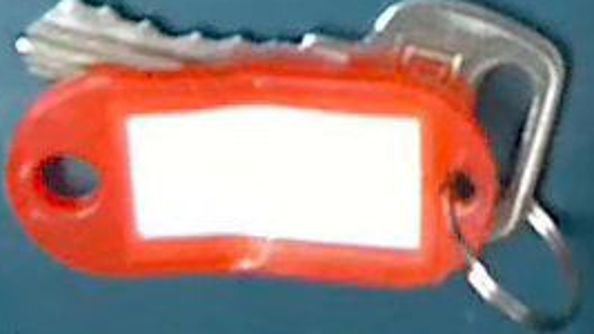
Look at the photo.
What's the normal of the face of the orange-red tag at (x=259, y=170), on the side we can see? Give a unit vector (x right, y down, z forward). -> (-0.09, 0.45, -0.89)
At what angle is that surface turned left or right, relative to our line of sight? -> left by 8 deg
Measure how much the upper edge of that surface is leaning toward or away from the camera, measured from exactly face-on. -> toward the camera by 27 deg
